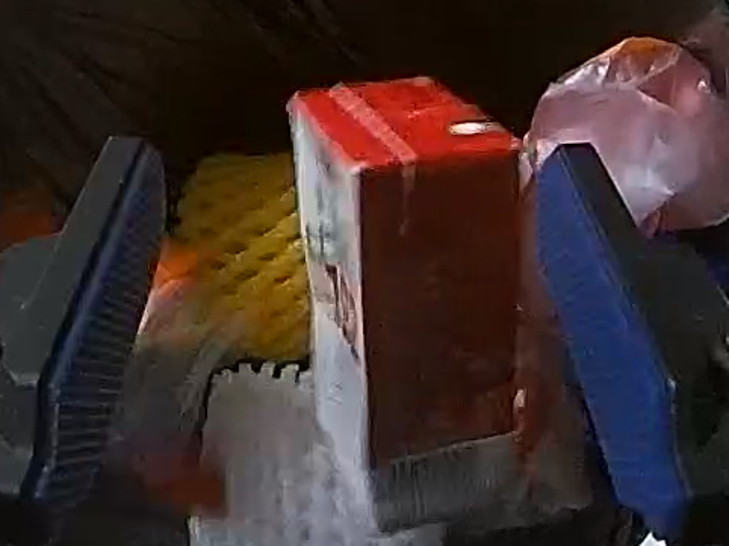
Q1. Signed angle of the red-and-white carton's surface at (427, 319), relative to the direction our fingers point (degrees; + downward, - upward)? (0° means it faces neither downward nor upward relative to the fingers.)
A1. -9

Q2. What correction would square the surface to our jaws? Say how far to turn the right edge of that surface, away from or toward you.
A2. Turn it 15° toward me

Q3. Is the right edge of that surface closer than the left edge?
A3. No

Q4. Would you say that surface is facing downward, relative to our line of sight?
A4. Yes

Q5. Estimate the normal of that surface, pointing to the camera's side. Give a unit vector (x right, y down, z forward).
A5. x=0.29, y=0.45, z=-0.85

